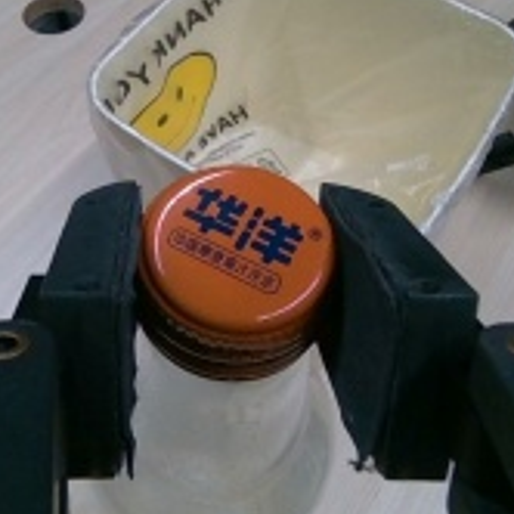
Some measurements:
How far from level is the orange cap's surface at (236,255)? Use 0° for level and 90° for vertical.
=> 3 degrees.
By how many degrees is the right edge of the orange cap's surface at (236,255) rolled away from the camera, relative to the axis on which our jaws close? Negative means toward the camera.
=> 1
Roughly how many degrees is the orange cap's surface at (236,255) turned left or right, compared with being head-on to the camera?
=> Right by 7 degrees.
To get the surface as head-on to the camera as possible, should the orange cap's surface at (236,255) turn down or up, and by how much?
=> Turn it down by 32 degrees.
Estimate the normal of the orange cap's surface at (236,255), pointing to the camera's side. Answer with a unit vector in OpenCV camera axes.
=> [0.12, -0.53, -0.84]
